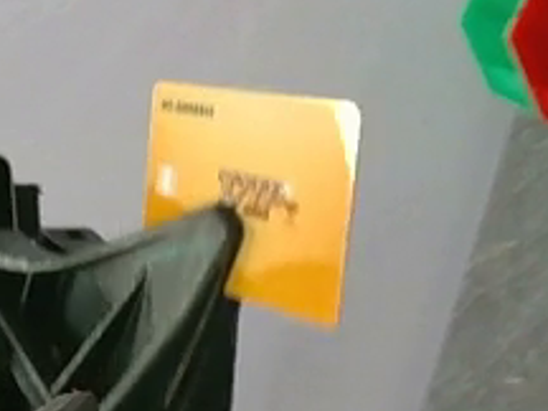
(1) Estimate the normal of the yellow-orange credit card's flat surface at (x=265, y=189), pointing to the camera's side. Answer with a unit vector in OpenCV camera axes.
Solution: x=-0.74, y=-0.02, z=-0.67
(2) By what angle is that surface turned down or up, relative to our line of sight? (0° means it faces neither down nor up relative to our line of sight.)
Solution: 3 degrees up.
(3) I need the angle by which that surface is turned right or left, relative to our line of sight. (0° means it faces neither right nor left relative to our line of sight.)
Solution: 48 degrees left.
